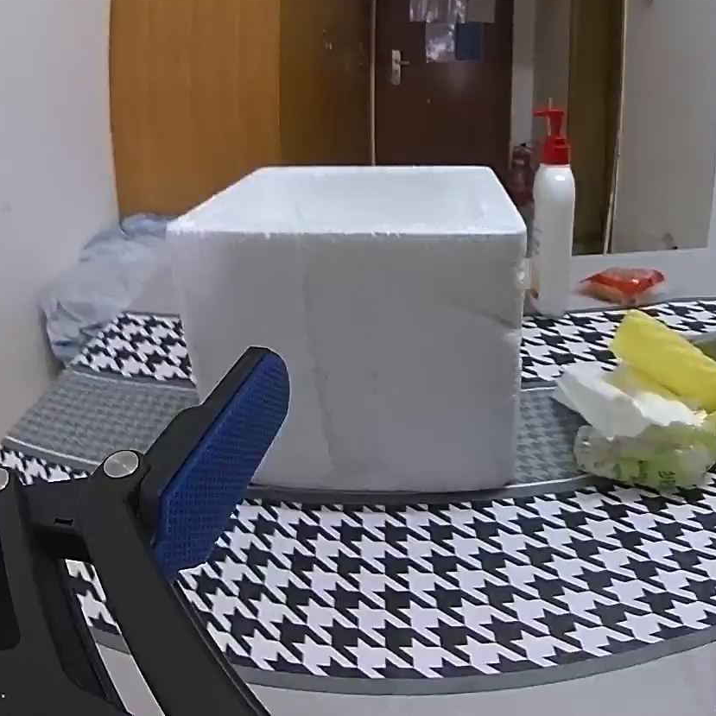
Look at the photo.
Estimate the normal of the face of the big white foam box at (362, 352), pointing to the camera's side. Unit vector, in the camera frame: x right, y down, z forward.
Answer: [-0.11, 0.51, -0.85]
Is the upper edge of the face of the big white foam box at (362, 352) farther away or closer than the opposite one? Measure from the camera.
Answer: Closer
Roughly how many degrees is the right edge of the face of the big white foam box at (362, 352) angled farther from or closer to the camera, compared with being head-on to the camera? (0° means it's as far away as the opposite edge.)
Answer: Closer by 7 degrees
